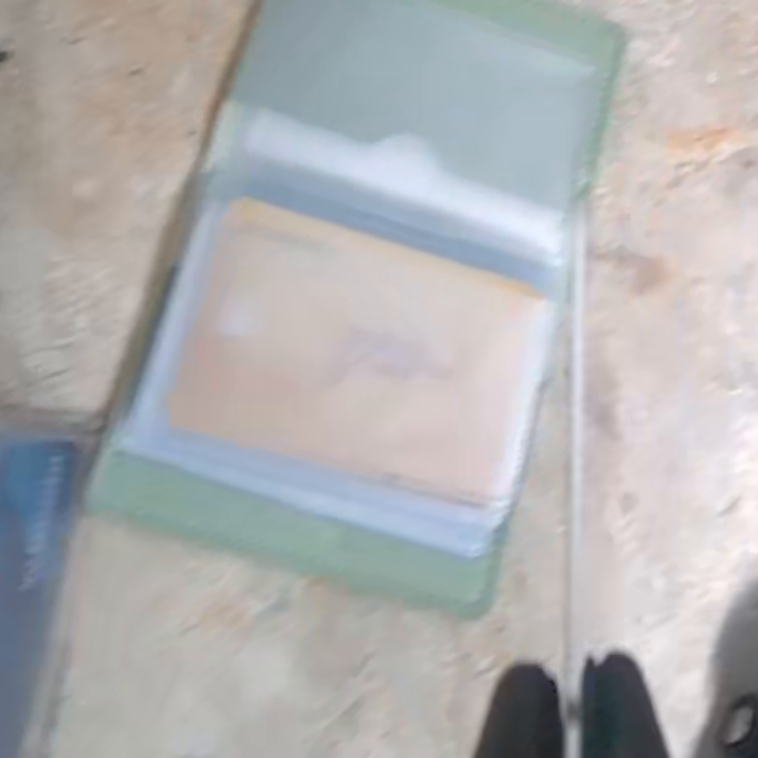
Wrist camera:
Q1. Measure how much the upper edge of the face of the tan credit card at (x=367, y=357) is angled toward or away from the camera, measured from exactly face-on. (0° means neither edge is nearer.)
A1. away by 3°

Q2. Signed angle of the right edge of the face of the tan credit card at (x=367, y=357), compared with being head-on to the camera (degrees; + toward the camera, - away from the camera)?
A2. -5

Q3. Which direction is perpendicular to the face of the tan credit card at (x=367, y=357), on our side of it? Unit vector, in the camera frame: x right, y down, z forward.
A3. (0.09, -0.03, -1.00)

